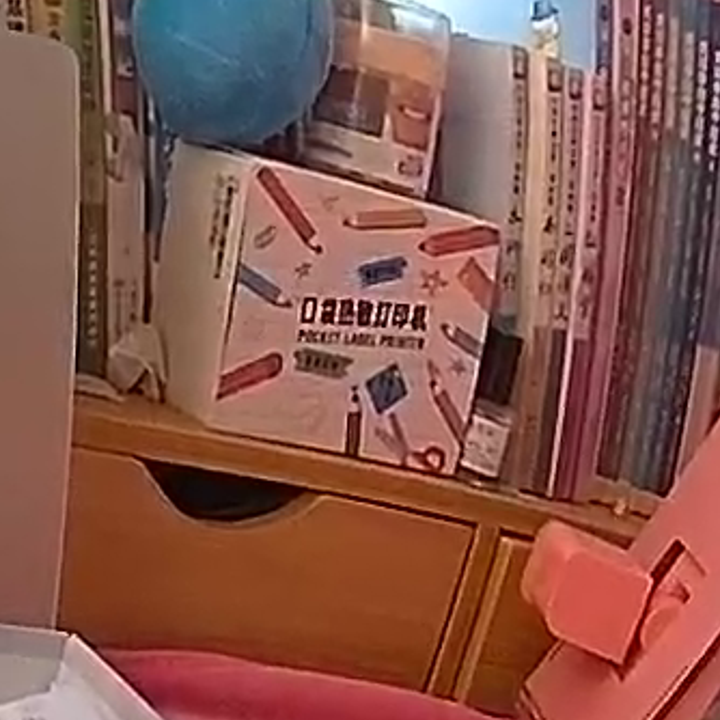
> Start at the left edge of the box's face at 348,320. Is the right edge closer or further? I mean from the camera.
further
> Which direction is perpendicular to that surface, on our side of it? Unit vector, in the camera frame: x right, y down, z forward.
x=0.55, y=0.21, z=-0.81
